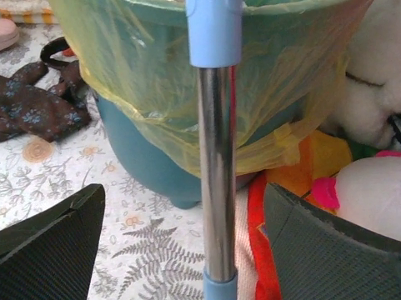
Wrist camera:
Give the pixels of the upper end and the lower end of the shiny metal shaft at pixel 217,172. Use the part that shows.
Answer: 215,68 and 219,282
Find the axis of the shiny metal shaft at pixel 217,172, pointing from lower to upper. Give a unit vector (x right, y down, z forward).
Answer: [-0.04, -0.89, -0.46]
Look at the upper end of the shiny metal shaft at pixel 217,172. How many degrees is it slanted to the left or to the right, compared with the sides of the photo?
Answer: 1° to the left
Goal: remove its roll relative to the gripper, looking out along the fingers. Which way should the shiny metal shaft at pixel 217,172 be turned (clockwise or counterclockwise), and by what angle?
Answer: Turn it 3° clockwise
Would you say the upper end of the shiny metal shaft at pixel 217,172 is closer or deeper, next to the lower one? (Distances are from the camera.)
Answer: Closer
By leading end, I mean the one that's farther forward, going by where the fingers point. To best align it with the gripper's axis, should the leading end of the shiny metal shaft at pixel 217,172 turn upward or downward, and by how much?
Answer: Turn it 67° downward
